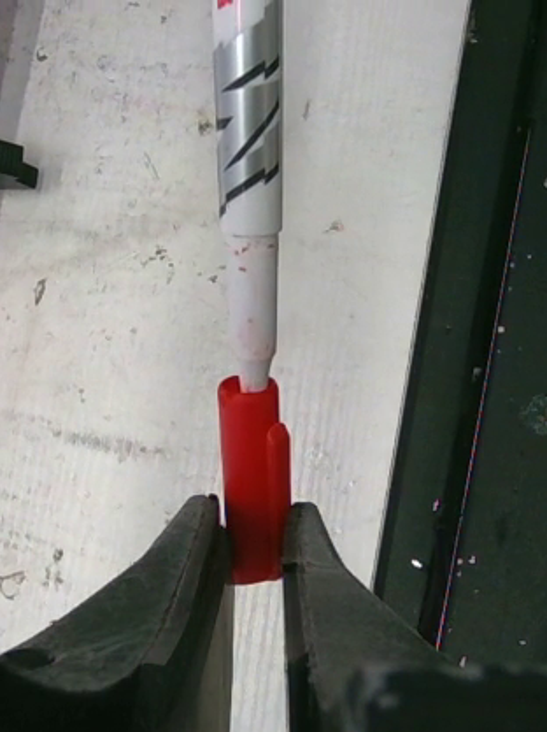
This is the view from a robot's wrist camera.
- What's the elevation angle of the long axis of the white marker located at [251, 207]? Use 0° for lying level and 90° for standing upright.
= 35°
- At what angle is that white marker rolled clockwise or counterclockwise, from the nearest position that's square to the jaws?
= 0°
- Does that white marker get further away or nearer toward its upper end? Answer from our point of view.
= nearer
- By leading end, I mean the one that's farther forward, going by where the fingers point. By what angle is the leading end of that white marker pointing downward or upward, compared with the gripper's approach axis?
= up by 72°
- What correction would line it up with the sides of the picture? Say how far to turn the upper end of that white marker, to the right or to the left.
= turn it right by 1°
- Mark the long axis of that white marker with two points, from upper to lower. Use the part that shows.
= [246, 0] and [255, 390]
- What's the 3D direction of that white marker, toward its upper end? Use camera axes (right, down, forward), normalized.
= (-0.01, -0.88, -0.47)
